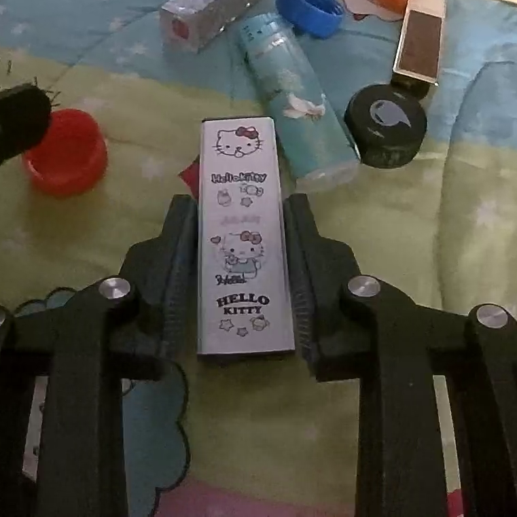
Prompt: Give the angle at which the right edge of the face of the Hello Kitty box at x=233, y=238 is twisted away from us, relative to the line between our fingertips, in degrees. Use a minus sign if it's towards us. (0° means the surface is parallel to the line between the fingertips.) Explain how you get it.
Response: Normal (right, down, forward): (-0.02, -0.37, -0.93)
Line between the fingertips: (1.00, -0.01, 0.04)
Result: -3

